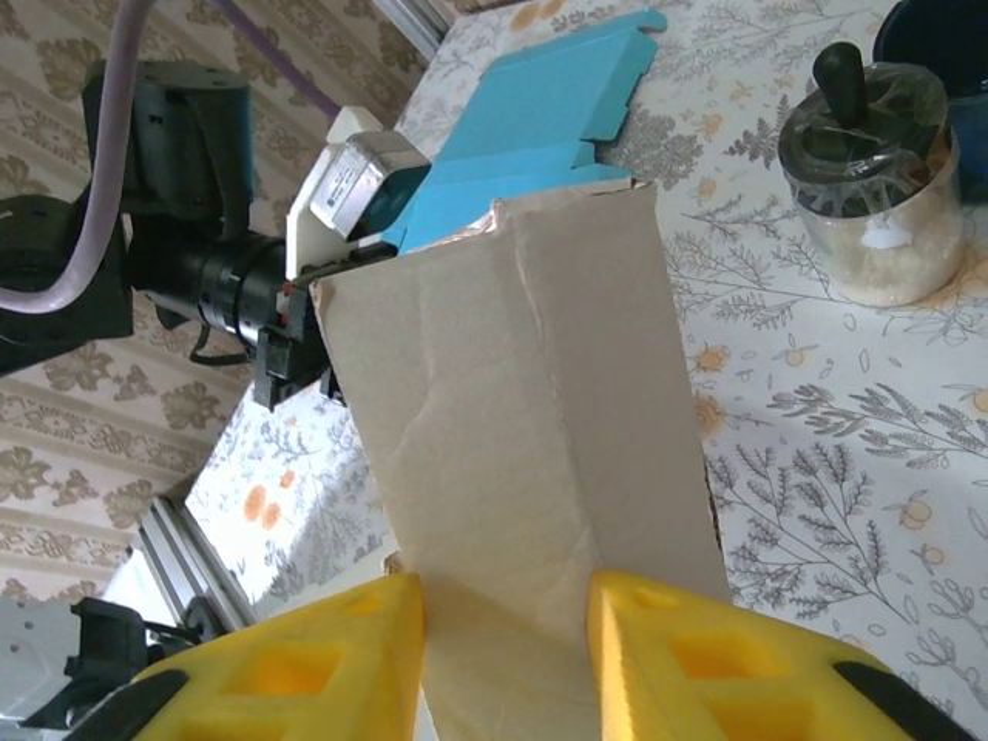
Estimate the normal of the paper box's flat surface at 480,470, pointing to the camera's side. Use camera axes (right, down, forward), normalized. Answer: (-0.14, 0.18, -0.97)
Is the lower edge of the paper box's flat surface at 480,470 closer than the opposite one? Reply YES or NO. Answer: NO
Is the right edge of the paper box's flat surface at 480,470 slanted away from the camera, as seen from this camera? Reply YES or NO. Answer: NO
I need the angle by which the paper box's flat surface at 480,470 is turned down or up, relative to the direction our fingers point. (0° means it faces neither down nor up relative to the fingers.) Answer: Up by 15°.
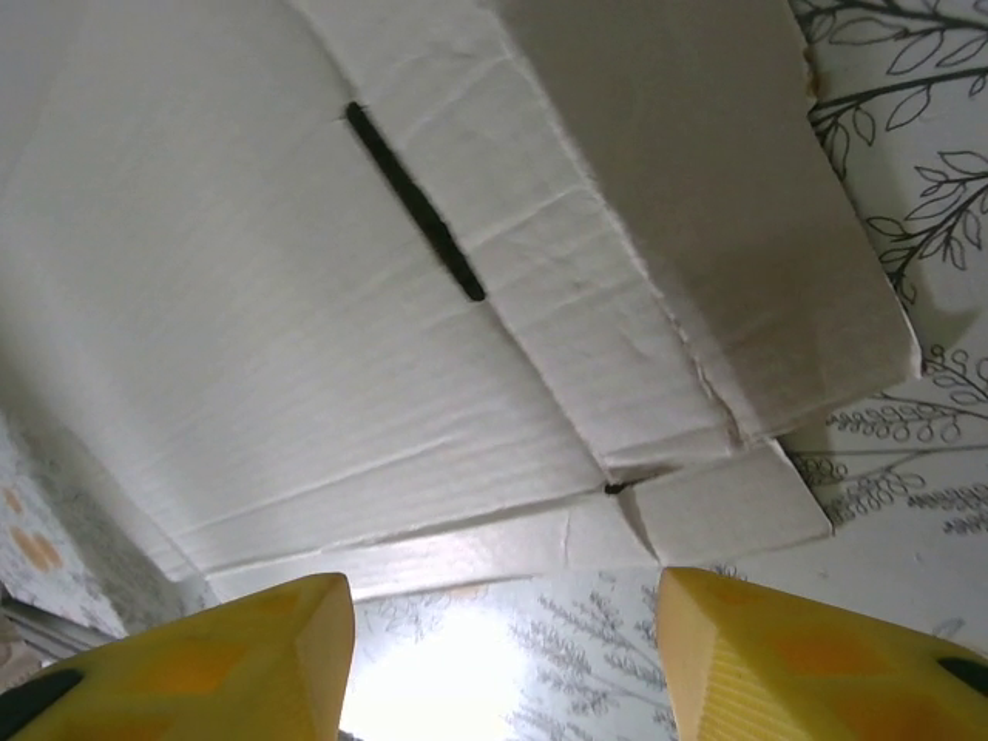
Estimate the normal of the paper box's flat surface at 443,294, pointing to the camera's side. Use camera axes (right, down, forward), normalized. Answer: (-0.50, 0.43, -0.75)
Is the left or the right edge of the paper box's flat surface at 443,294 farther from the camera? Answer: Left.
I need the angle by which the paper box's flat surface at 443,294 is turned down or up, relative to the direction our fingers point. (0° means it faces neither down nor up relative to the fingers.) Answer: Down by 4°.
